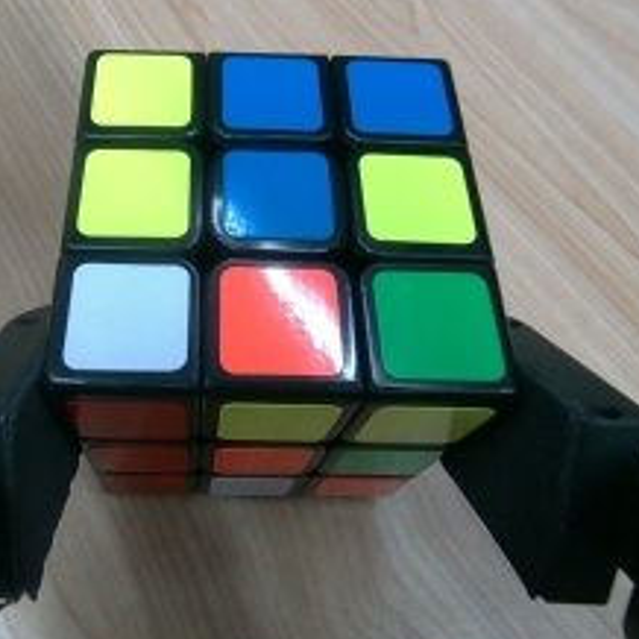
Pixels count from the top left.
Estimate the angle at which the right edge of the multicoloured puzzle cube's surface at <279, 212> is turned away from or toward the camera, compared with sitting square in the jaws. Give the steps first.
Normal (right, down, forward): (0.16, -0.41, -0.90)
Line between the fingertips: (0.98, 0.01, 0.20)
Result: Toward by 1°.
